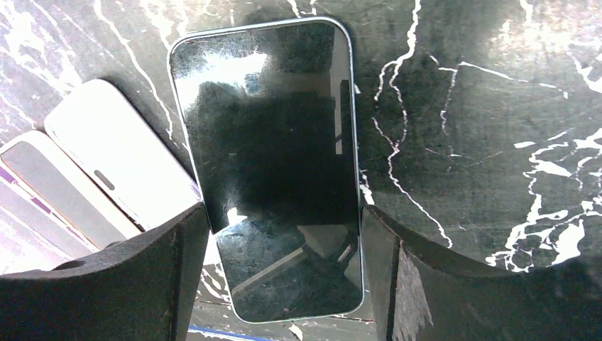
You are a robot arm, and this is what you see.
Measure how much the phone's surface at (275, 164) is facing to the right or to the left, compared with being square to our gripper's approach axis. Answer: To the left by 2 degrees.
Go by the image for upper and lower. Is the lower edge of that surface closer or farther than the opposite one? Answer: Farther.
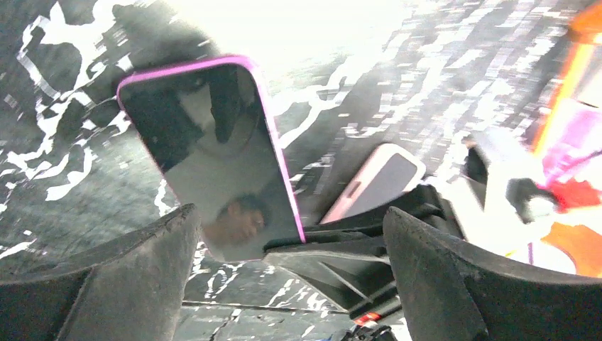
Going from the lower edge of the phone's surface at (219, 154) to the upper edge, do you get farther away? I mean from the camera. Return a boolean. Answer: False
